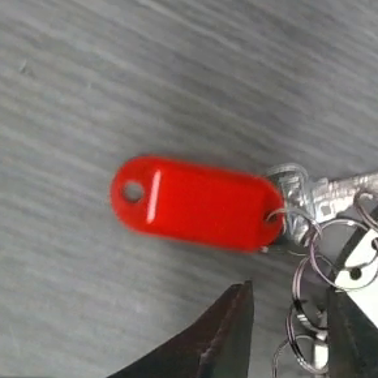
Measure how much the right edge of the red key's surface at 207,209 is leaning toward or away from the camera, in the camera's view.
Toward the camera by 1°
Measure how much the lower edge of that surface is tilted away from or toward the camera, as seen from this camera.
Away from the camera by 9°
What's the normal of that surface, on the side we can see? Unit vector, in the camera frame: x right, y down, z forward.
(-0.05, 0.12, -0.99)
